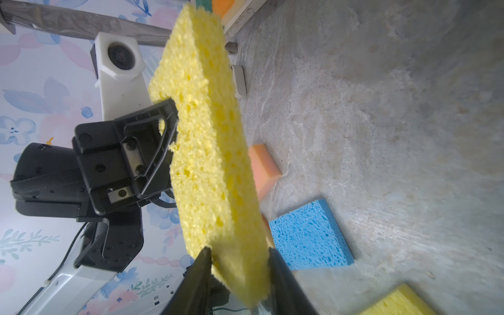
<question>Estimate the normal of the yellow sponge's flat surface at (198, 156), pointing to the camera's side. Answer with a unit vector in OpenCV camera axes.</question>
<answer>[-0.73, 0.21, -0.65]</answer>
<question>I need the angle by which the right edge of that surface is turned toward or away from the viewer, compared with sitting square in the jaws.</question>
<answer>toward by 52 deg</answer>
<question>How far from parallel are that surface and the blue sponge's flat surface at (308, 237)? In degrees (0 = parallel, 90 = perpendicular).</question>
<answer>13 deg</answer>
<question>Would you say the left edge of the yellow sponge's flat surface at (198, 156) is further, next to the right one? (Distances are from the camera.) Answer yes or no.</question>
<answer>yes</answer>
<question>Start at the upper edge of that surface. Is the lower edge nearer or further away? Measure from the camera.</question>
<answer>further away</answer>
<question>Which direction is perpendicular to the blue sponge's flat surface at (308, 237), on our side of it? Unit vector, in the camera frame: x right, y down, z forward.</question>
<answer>[-0.82, 0.01, -0.57]</answer>
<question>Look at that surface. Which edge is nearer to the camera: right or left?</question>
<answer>right</answer>
